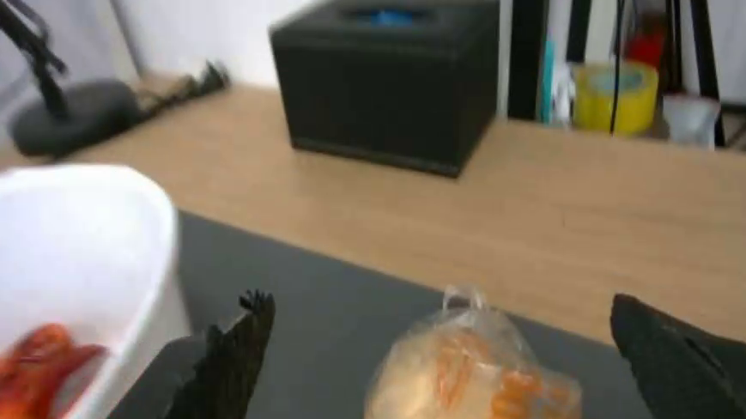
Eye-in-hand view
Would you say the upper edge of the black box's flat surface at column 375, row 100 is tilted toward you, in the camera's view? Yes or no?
Yes

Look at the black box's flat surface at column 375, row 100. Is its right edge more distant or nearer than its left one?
Nearer

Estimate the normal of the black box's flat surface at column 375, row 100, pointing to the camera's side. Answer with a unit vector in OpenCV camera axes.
[-0.50, 0.49, -0.71]

